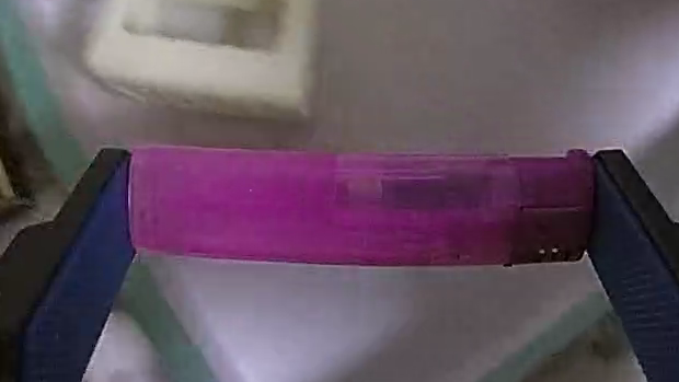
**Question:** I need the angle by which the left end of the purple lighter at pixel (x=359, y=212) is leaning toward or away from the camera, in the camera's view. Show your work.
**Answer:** Ends: left (x=127, y=196); right (x=593, y=209)
Axis, right to left (right, down, forward): x=-1.00, y=-0.03, z=-0.01
Result: Toward by 2 degrees

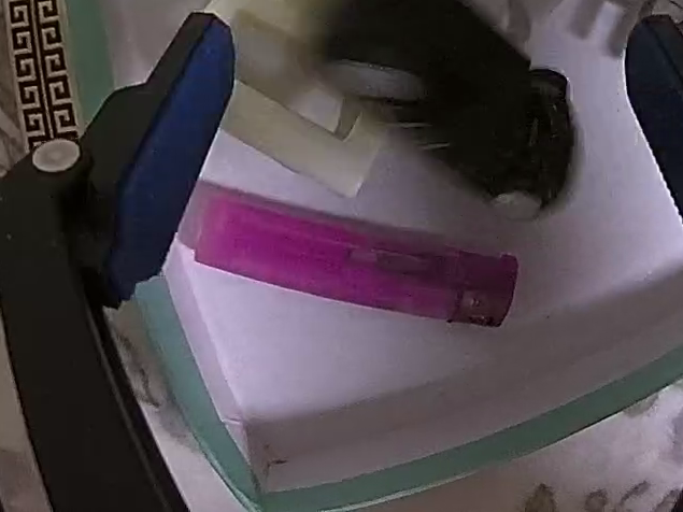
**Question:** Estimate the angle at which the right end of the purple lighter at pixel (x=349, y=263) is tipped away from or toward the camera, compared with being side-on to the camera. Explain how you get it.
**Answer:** Ends: right (x=514, y=293); left (x=189, y=215)
Axis, left to right (right, down, forward): x=0.97, y=0.24, z=0.06
Result: Away by 5 degrees

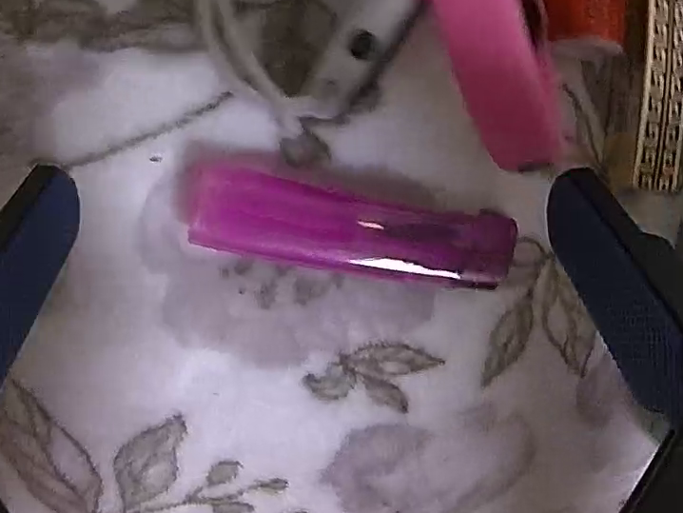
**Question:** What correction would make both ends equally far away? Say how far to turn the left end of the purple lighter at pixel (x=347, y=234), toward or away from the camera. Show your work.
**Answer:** Ends: left (x=185, y=193); right (x=511, y=264)
Axis, right to left (right, down, forward): x=-0.93, y=-0.21, z=-0.30
Result: Turn it away from the camera by 19 degrees

